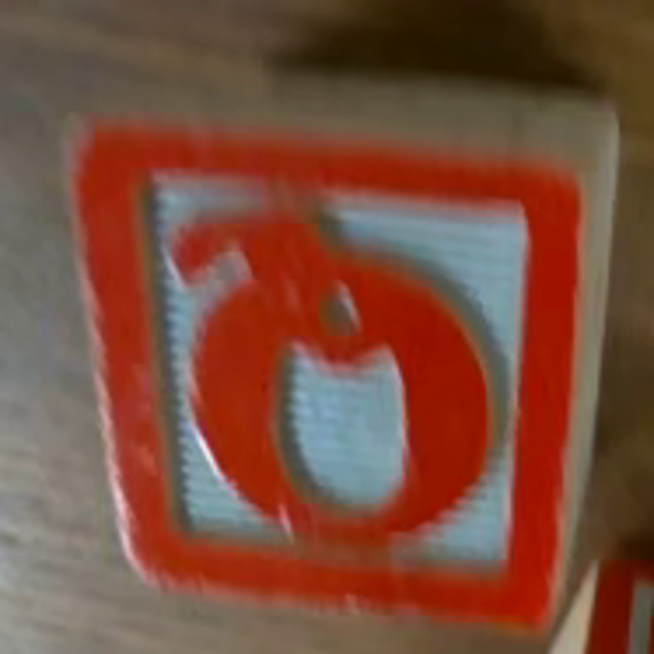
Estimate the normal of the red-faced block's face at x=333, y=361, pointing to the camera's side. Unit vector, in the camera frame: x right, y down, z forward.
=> [-0.26, 0.30, -0.92]
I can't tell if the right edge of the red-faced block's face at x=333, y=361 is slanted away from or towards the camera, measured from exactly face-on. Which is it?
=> towards the camera
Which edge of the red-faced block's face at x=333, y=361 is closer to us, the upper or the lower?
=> the upper edge
